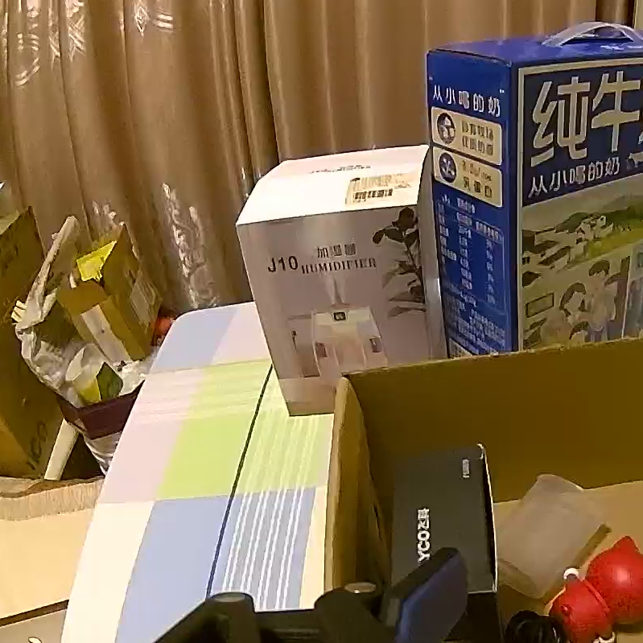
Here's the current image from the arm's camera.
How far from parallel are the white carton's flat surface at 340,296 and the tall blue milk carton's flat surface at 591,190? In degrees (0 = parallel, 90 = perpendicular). 35 degrees
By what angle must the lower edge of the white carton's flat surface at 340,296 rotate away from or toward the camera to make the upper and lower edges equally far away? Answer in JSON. {"turn": "toward", "degrees": 31}
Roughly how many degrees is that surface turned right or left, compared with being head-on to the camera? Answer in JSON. {"direction": "left", "degrees": 11}
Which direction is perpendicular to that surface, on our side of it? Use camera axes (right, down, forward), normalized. (-0.18, 0.54, -0.82)
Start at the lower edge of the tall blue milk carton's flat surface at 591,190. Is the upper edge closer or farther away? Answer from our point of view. closer
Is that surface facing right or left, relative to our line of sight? right
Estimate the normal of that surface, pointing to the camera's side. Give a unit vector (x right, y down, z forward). (0.39, 0.40, -0.83)
